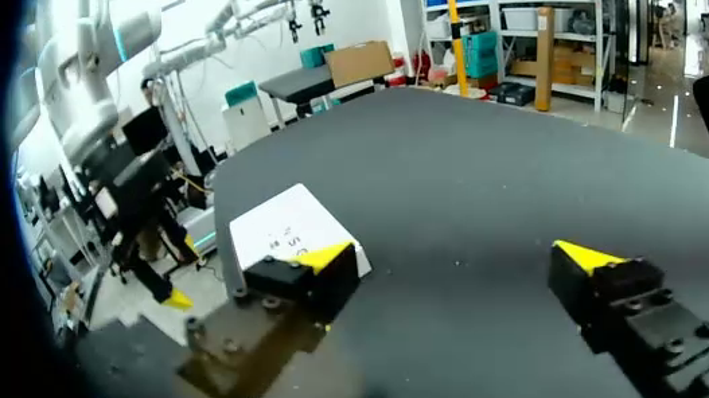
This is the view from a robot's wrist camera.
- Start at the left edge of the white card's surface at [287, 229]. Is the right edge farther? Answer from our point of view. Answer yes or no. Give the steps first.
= Normal (right, down, forward): (-0.29, -0.79, -0.54)
Result: no
